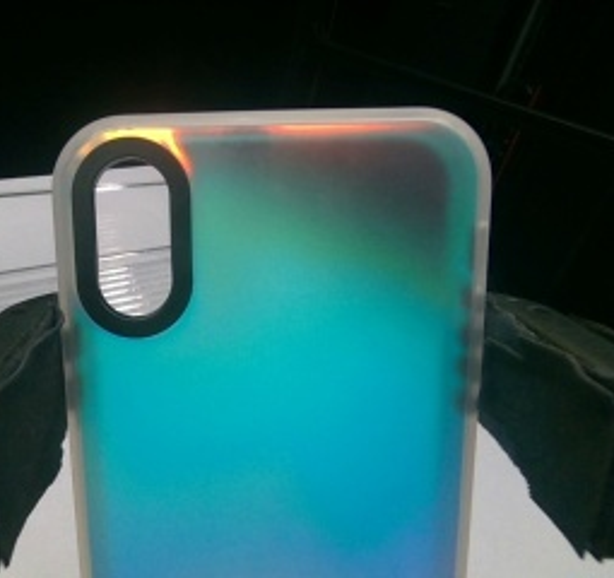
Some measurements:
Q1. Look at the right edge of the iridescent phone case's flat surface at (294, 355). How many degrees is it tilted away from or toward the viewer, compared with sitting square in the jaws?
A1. 2 degrees toward

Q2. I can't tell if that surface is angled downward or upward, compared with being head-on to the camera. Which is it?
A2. down

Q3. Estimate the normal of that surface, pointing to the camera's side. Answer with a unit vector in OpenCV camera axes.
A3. x=0.13, y=0.15, z=-0.98

